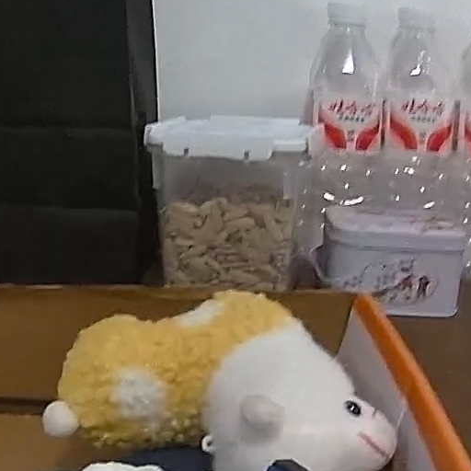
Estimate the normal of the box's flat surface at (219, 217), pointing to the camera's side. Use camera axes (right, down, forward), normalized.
[-0.20, 0.23, -0.95]
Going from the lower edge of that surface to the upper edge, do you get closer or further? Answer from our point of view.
closer
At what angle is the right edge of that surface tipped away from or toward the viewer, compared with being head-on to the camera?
13 degrees toward the viewer
